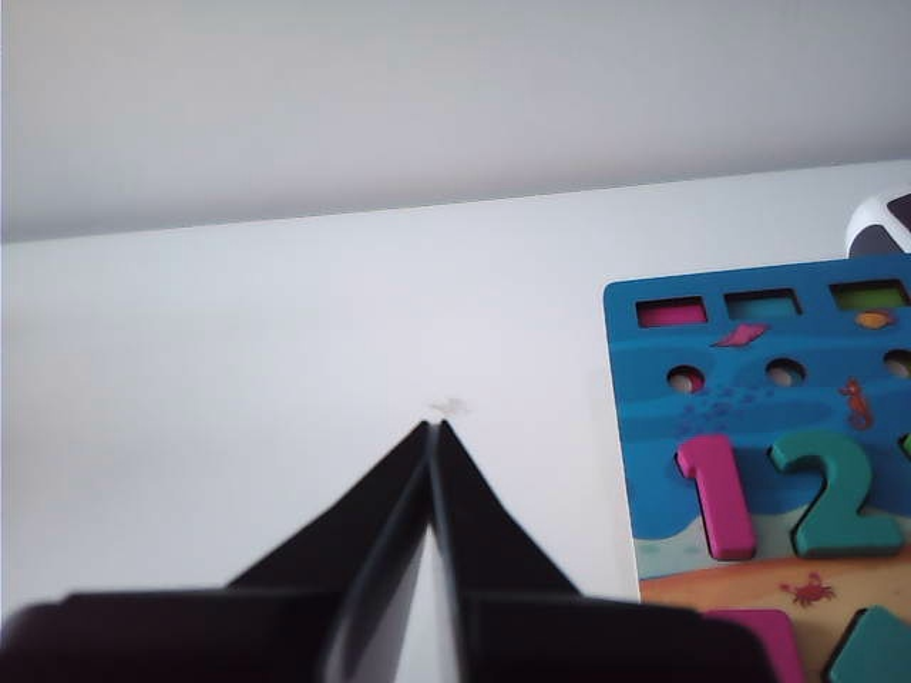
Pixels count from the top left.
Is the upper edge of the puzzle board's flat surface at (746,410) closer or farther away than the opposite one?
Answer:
Farther away.
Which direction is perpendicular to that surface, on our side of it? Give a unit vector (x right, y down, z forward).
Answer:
[-0.21, -0.63, -0.75]
